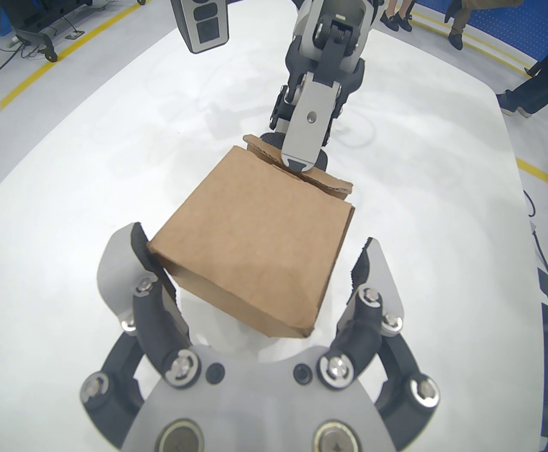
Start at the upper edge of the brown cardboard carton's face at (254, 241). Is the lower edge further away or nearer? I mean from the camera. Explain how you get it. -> Normal (right, down, forward): x=0.18, y=-0.43, z=-0.88
Result: Nearer
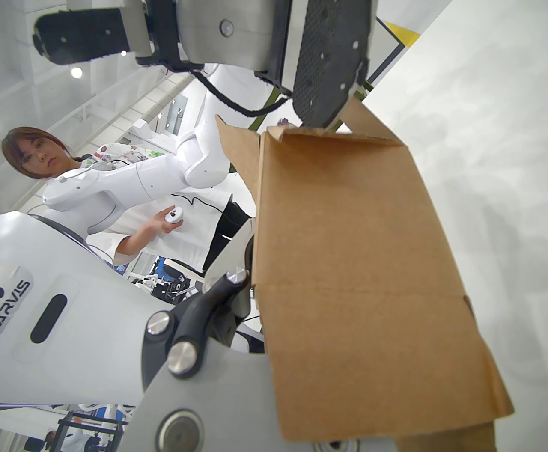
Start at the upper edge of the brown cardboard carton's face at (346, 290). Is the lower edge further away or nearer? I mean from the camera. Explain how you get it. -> Normal (right, down, forward): x=0.06, y=-0.52, z=-0.85
Result: Nearer
